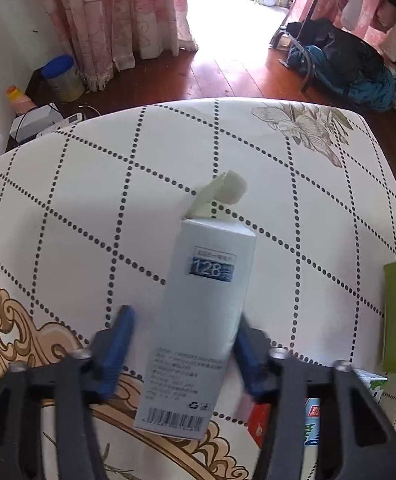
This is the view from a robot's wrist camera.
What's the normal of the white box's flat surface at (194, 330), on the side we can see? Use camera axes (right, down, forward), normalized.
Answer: [-0.02, -0.22, -0.98]
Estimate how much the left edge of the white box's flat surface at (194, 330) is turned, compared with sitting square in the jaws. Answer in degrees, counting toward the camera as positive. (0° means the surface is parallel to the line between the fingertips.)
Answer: -6
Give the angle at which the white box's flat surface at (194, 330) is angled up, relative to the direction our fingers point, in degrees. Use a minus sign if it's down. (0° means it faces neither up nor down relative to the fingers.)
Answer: 25
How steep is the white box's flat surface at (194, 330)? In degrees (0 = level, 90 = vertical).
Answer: 5°
